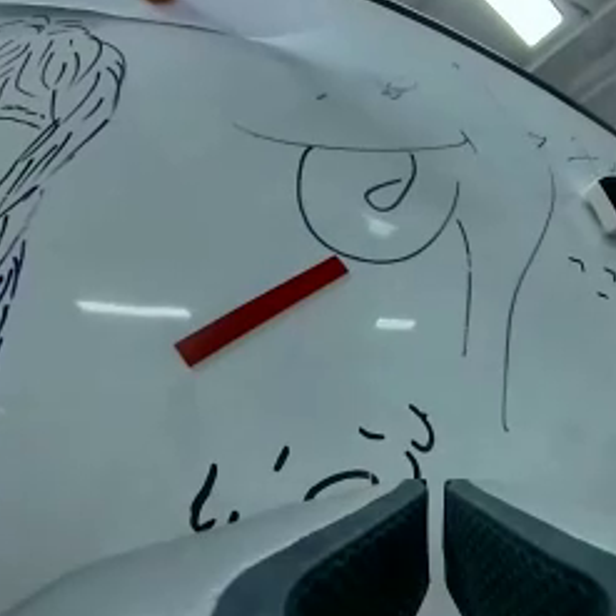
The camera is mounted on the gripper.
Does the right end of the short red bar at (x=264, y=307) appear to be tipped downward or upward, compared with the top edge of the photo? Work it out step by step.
Ends: right (x=343, y=262); left (x=181, y=357)
Result: up
